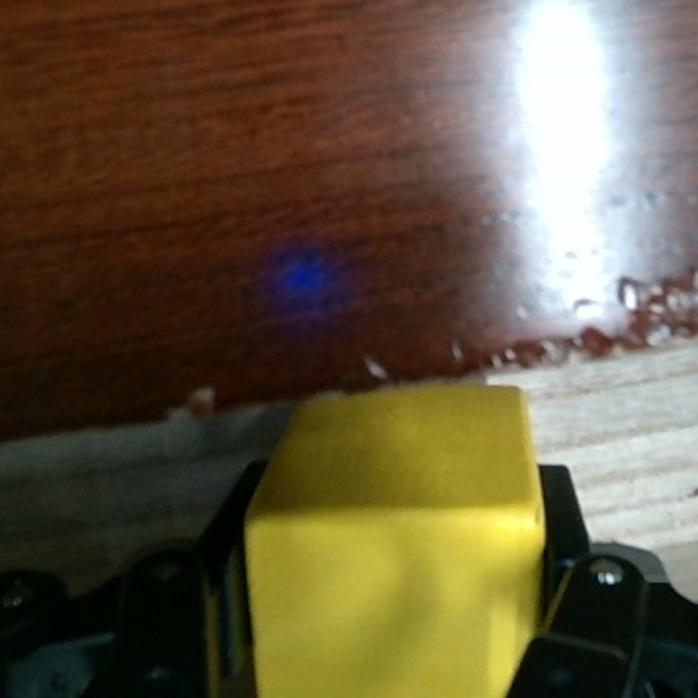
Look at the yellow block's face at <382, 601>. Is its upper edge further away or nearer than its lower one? Nearer.
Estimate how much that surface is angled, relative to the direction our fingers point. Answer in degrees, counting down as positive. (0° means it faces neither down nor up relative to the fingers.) 0
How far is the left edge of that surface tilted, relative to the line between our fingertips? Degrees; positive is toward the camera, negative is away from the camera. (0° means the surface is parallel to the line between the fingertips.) 1
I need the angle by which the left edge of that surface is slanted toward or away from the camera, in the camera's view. 5° away from the camera.
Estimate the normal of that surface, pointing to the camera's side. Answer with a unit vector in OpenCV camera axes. [-0.12, 0.27, -0.95]
